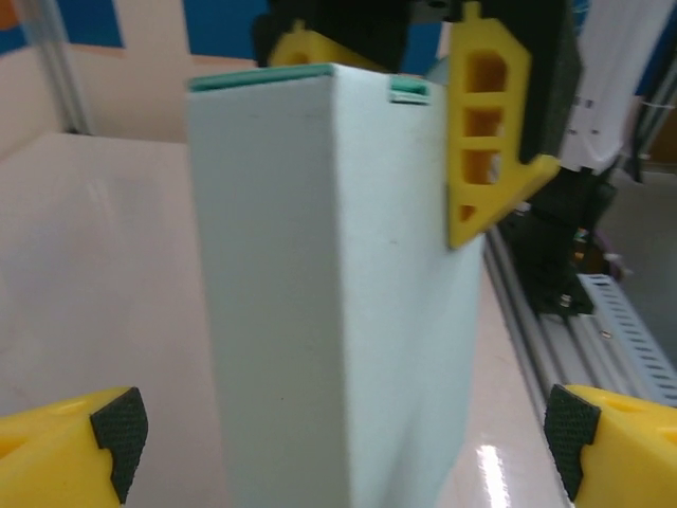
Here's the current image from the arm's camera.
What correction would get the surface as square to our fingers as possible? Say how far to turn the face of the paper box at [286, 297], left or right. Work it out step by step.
Normal (right, down, forward): (-0.40, 0.26, -0.88)
Fingers: (0.01, -0.43, 0.90)
Result: turn it right by 23°
